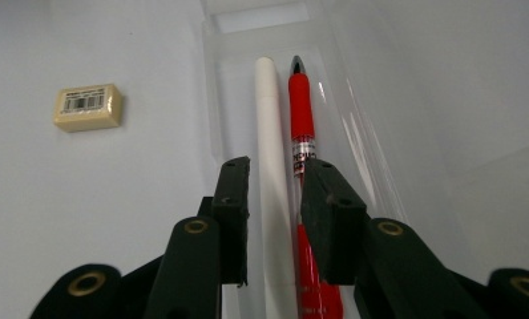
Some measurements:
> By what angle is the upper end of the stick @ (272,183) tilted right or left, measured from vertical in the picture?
4° left
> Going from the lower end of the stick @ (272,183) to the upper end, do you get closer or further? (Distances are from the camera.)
further
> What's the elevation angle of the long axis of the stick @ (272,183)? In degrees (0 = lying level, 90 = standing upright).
1°
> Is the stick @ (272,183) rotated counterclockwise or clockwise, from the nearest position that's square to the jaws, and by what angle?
3° counterclockwise
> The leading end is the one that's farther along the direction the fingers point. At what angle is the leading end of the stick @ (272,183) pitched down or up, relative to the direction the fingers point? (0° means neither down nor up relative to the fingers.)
50° up
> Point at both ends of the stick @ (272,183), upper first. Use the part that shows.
(264,57) and (281,318)
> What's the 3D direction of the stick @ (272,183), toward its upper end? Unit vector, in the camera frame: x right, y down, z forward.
(-0.05, -0.93, 0.37)
